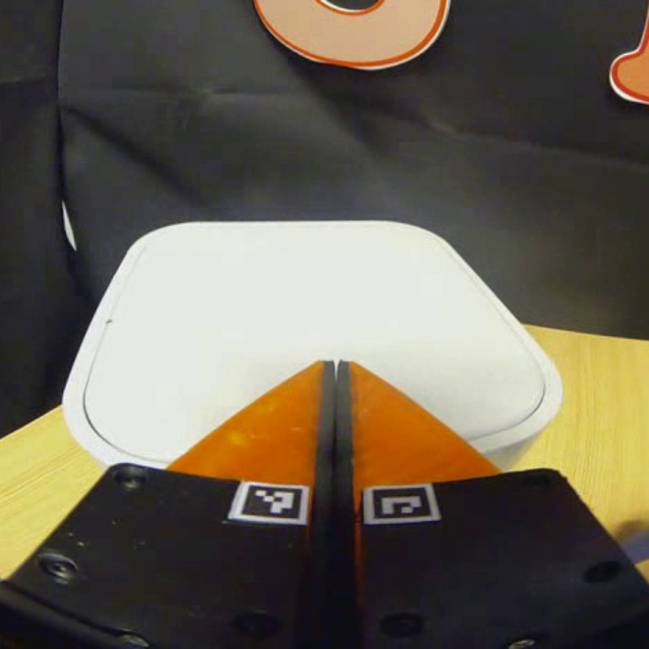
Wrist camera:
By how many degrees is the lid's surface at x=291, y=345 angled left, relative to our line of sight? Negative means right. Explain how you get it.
Normal (right, down, forward): [0.07, -0.74, -0.67]
Result: -2
